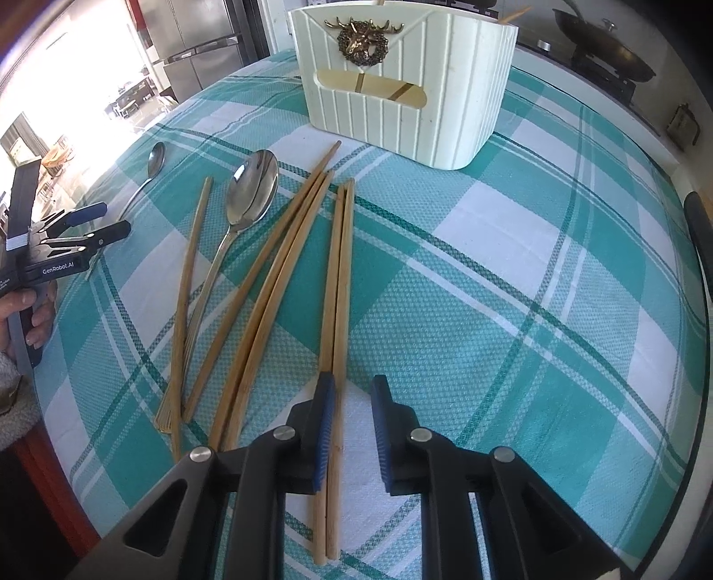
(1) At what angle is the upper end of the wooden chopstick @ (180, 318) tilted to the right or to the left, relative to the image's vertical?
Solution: 7 degrees to the right
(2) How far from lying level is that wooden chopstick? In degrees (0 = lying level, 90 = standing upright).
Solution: 1 degree
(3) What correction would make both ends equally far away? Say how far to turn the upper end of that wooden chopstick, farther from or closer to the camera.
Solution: turn it 29 degrees closer to the camera
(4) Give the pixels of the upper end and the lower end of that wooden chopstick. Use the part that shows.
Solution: (212, 177) and (179, 462)
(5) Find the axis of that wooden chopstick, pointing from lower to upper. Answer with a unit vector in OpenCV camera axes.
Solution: (-0.14, -0.88, 0.46)
